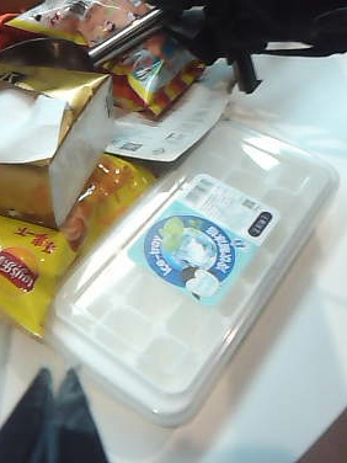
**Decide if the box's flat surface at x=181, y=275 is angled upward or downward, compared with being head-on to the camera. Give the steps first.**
Normal (right, down, forward): [0.12, -0.62, -0.78]
Result: up

